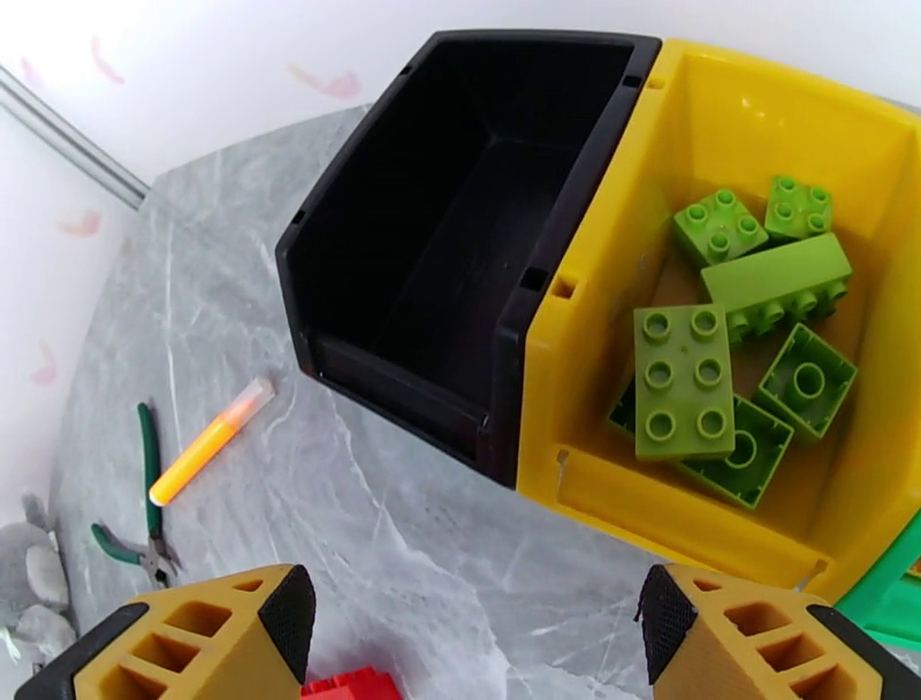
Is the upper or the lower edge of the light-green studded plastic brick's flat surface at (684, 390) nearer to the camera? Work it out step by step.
Normal (right, down, forward): x=-0.36, y=-0.34, z=-0.87
Result: lower
